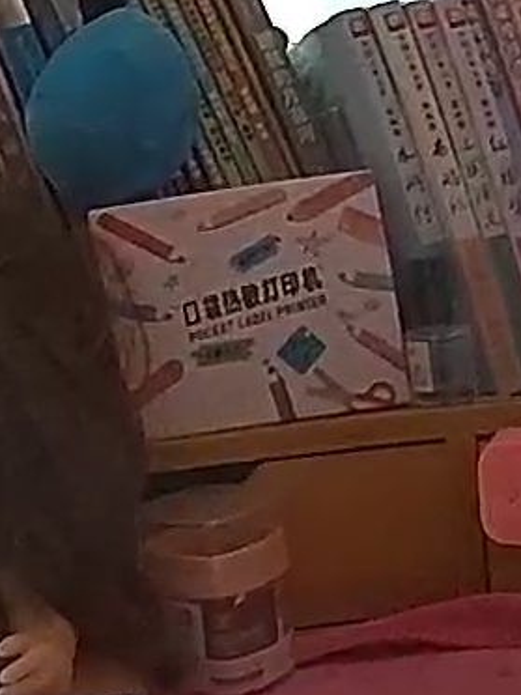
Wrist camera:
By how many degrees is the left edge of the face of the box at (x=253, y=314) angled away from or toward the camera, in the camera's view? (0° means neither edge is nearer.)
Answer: 8 degrees toward the camera.
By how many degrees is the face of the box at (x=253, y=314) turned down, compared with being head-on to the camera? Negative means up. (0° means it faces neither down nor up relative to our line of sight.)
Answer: -1
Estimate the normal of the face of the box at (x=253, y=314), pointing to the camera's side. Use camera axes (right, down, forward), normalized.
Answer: [0.14, 0.00, -0.99]
